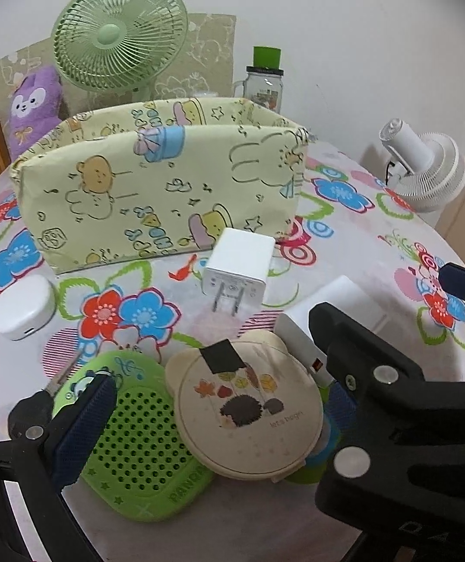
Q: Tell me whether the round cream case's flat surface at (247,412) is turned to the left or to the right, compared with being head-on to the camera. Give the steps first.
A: Normal (right, down, forward): x=0.19, y=-0.74, z=-0.65
Result: to the right
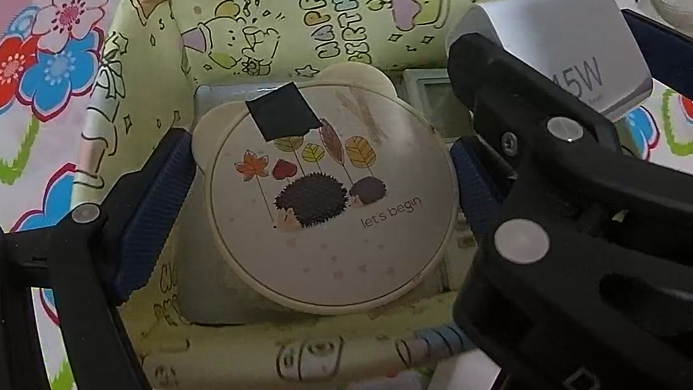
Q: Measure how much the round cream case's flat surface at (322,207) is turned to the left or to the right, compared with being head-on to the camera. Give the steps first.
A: Normal (right, down, forward): x=0.09, y=-0.33, z=-0.94
Result: to the right by 2°
